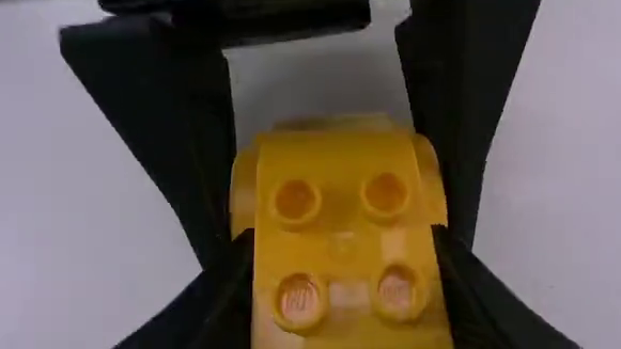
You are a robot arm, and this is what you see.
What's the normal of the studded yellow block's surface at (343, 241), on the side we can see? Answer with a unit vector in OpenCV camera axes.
[-0.04, -0.36, -0.93]
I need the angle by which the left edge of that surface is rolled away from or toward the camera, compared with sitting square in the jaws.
2 degrees toward the camera
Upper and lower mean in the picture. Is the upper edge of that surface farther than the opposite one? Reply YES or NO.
YES
